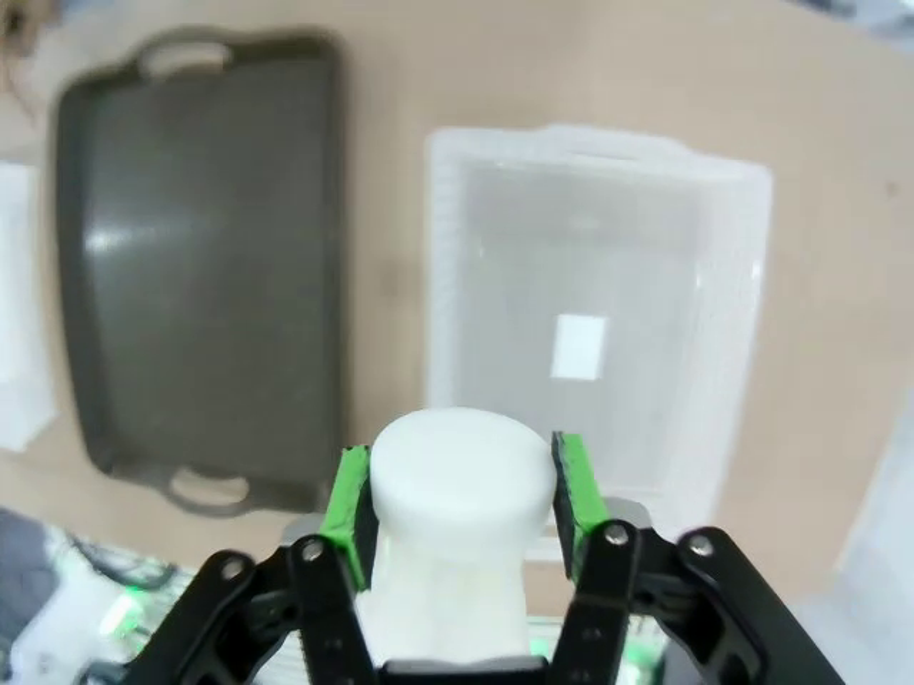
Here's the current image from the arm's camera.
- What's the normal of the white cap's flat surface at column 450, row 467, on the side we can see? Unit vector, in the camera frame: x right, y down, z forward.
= (0.01, -0.83, -0.55)
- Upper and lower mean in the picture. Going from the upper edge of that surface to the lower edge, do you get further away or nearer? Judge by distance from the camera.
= Nearer
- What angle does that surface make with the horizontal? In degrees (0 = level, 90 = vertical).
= 73°
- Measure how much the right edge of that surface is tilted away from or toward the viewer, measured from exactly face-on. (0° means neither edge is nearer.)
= 0°
